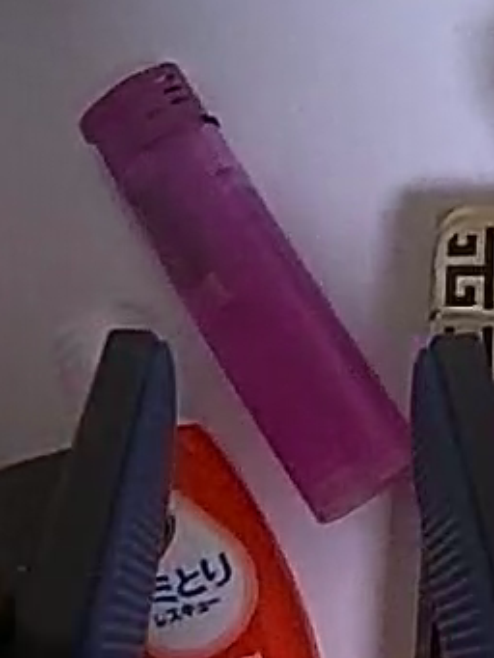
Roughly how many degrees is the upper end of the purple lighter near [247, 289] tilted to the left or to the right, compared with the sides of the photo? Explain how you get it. Ends: upper [121, 80]; lower [376, 496]
Result: To the left by 31 degrees.
